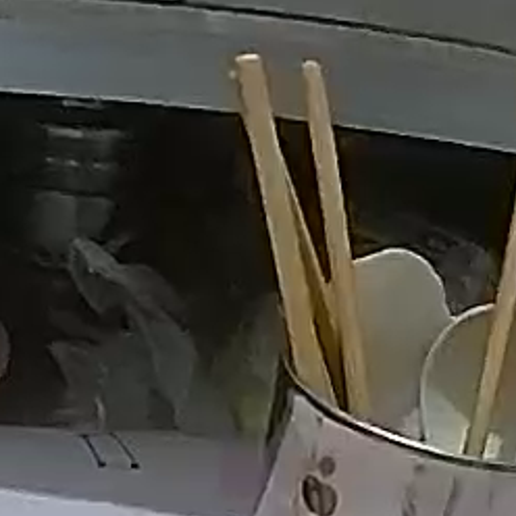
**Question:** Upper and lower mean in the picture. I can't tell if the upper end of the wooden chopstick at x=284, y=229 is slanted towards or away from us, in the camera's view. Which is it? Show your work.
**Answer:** Ends: upper x=245, y=54; lower x=318, y=406
Axis, lower to upper (right, down, forward): x=-0.19, y=-0.97, z=-0.16
Result: Towards us.

